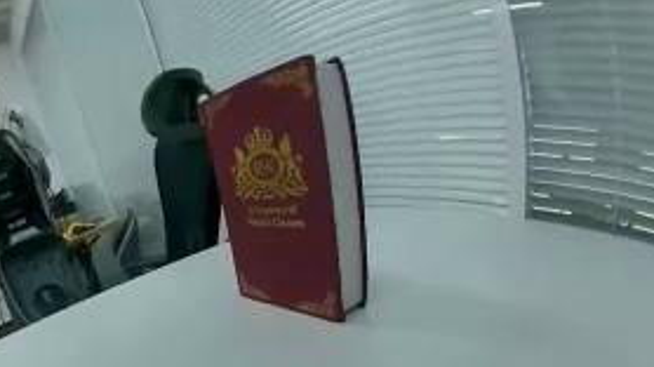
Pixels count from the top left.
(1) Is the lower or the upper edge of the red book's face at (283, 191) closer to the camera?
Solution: upper
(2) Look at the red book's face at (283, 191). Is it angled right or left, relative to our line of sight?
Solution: left
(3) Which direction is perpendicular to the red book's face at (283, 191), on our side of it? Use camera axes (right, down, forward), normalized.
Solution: [-0.62, 0.16, -0.77]
